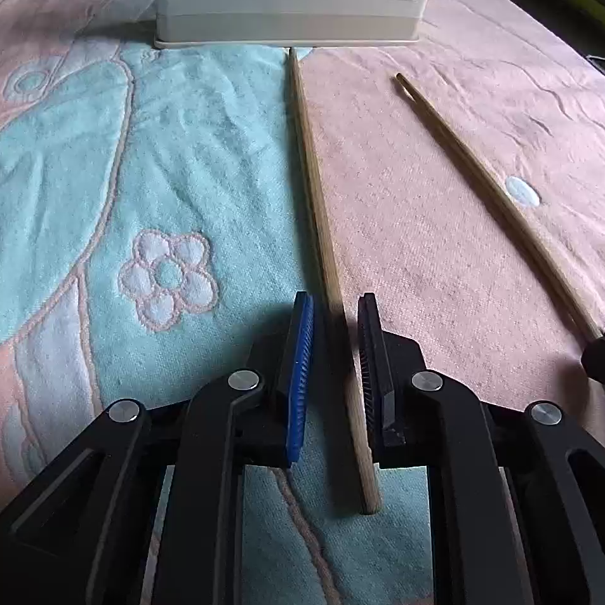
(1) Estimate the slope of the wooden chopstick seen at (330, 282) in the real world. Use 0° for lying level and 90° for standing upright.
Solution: 1°
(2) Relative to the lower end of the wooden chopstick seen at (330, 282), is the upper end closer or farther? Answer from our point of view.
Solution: farther
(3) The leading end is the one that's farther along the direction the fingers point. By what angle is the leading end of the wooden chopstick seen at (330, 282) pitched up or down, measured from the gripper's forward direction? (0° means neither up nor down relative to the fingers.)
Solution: 38° up
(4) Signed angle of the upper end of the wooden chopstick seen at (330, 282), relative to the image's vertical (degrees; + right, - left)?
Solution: -10
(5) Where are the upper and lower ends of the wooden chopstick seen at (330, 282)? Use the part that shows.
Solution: (291, 47) and (374, 513)
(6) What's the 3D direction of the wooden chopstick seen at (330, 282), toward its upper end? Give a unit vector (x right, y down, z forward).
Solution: [-0.12, -0.91, 0.39]
